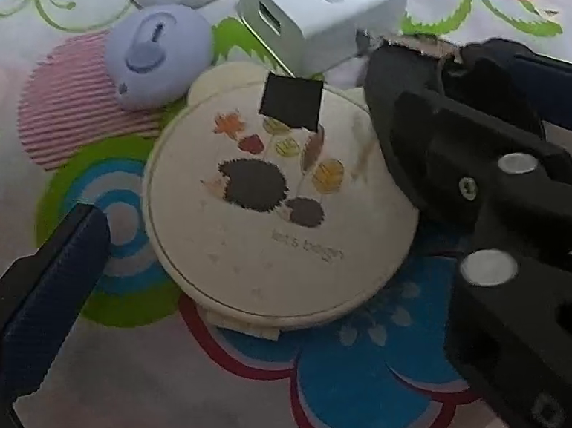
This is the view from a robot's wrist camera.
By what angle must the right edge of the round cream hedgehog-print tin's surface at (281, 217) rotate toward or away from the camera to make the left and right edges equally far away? 0 degrees
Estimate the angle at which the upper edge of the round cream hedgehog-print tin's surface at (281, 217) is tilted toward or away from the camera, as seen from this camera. 21 degrees away
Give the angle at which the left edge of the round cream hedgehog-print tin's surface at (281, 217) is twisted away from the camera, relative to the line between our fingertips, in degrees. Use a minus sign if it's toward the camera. -1
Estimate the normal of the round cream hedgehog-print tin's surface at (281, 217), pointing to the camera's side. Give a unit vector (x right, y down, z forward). (0.01, -0.37, -0.93)
